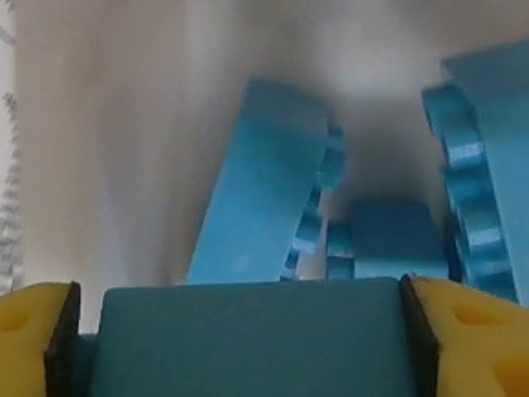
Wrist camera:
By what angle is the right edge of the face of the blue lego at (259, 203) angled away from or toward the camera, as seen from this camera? Toward the camera by 5 deg.
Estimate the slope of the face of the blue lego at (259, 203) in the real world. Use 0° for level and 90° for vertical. 2 deg.
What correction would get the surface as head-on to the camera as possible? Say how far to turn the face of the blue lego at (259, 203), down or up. Turn it up by 22 deg.
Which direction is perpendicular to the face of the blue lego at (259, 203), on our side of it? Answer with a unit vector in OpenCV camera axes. [-0.08, 0.37, -0.93]
